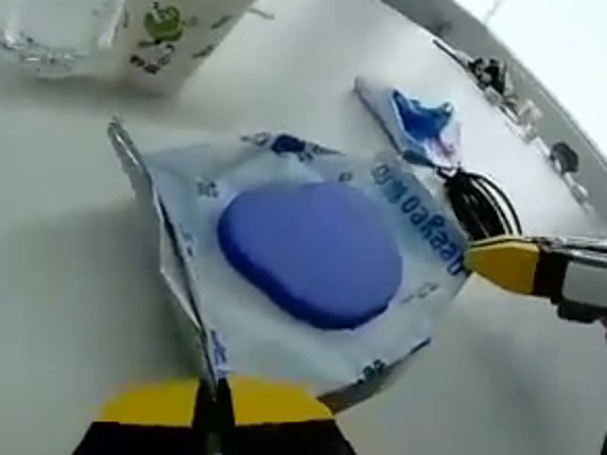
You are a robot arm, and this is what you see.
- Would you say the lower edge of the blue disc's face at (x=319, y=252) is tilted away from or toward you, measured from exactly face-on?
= Toward me.
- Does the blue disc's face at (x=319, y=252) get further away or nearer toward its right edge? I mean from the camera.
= Further away.
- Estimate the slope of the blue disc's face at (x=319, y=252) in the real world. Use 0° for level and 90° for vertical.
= 4°.
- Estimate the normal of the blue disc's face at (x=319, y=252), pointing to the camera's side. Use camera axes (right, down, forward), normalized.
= (0.56, -0.55, -0.62)
